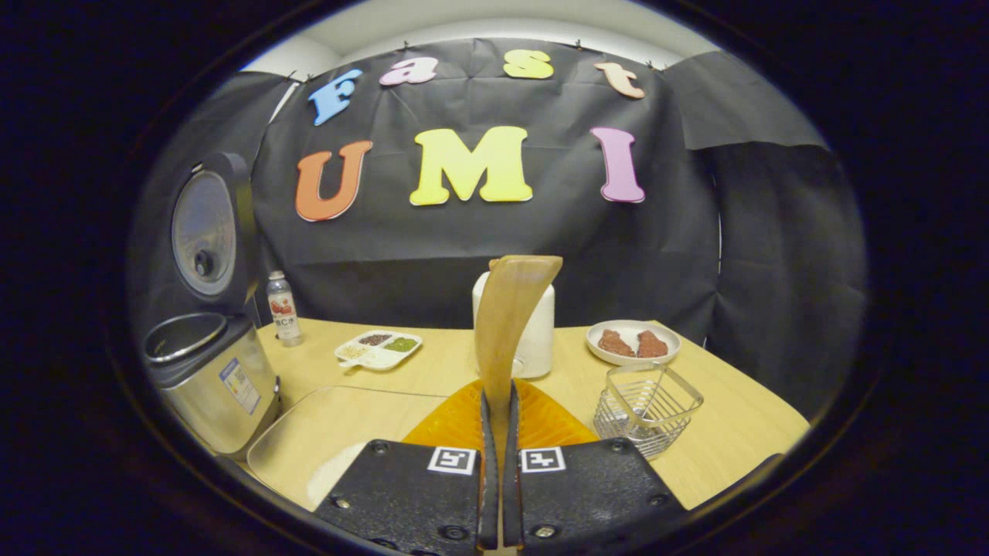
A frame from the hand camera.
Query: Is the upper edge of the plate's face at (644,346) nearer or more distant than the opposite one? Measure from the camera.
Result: more distant
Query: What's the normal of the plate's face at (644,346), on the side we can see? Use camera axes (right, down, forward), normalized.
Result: (-0.06, -0.98, -0.17)
